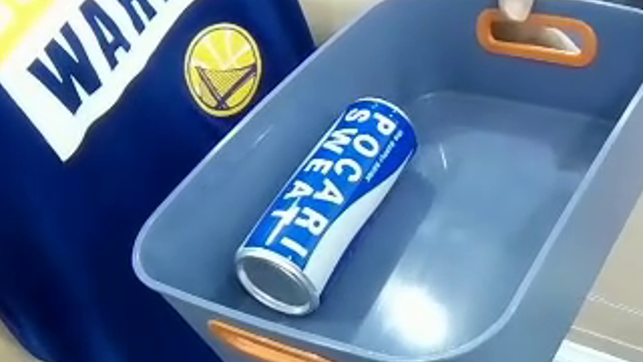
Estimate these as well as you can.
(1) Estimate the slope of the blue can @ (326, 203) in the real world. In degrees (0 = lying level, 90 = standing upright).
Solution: 2 degrees
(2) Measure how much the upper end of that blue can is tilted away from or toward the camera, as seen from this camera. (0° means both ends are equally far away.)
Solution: 34 degrees away
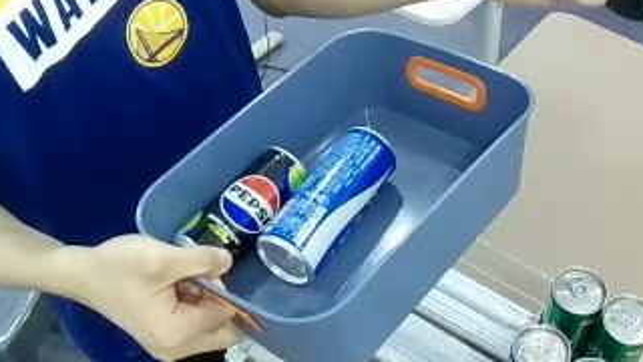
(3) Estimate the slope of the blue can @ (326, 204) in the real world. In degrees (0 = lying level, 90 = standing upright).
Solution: 1 degree
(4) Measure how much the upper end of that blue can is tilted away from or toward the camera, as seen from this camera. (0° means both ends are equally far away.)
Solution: 30 degrees away
